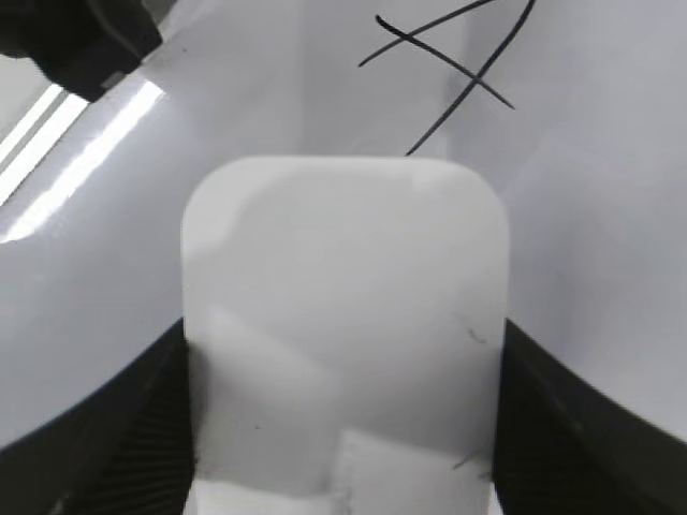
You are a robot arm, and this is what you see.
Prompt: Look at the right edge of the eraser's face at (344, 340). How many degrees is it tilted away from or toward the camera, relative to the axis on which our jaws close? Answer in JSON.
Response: {"direction": "toward", "degrees": 4}

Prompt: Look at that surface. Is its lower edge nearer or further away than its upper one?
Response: Further away.

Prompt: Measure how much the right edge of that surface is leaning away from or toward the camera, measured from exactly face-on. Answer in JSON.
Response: {"direction": "toward", "degrees": 3}

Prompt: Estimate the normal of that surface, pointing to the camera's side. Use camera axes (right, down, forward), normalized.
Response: [-0.05, 0.11, -0.99]

